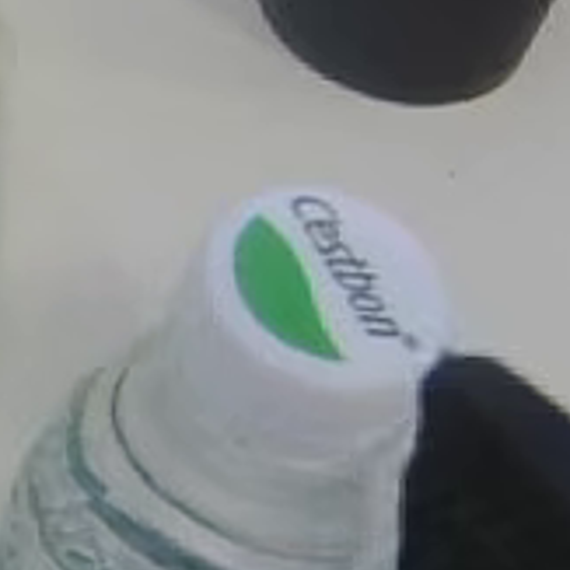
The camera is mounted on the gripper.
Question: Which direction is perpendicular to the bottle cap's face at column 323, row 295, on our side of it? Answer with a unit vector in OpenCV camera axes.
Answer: x=0.24, y=-0.56, z=-0.79

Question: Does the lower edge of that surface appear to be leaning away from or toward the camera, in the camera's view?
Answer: Toward.

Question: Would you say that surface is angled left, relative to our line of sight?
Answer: No.

